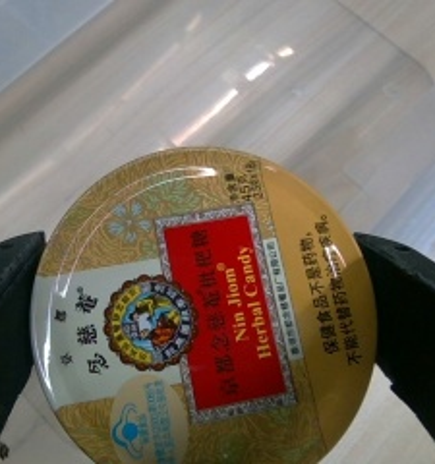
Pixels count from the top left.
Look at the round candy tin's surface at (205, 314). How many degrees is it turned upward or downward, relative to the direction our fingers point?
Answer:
25° upward
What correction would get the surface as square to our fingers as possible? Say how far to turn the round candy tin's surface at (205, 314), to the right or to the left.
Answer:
turn it 2° to the left
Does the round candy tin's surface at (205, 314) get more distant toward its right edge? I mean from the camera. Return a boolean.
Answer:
true
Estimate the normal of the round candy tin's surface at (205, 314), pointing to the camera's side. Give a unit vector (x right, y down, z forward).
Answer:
x=0.17, y=-0.11, z=-0.98
